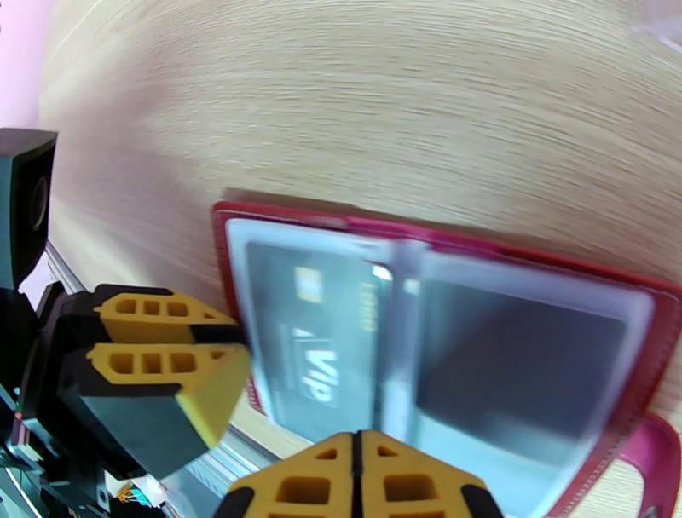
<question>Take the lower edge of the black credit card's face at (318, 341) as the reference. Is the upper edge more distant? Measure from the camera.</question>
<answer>no</answer>
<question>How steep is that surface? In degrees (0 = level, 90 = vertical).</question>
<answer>0°</answer>
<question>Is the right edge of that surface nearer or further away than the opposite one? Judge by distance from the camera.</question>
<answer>nearer</answer>
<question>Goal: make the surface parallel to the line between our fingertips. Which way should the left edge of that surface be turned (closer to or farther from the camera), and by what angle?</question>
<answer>turn it closer to the camera by 30°</answer>
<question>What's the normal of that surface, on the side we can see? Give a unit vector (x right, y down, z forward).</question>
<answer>(-0.53, 0.30, -0.80)</answer>
